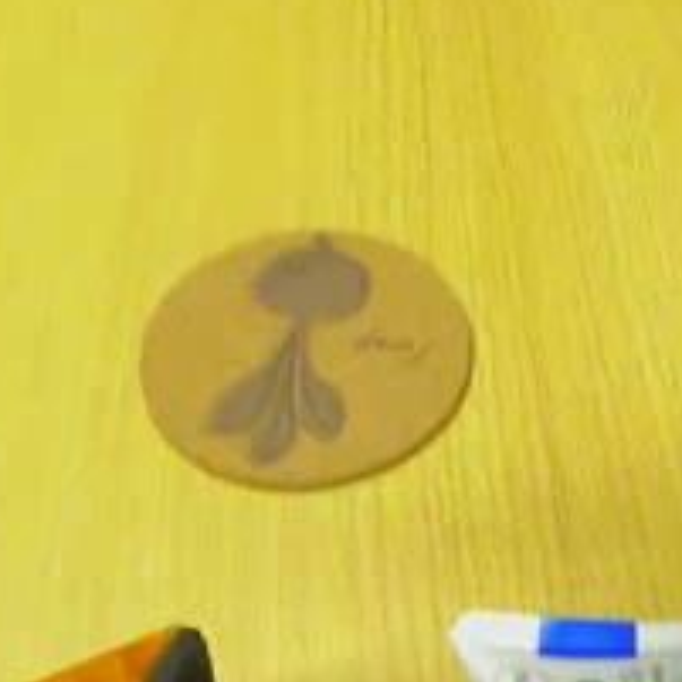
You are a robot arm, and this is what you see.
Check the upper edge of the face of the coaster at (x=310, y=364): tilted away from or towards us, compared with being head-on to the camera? away
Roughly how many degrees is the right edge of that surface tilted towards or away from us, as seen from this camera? towards by 9 degrees
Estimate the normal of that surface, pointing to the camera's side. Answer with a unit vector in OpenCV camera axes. (-0.11, -0.58, -0.81)
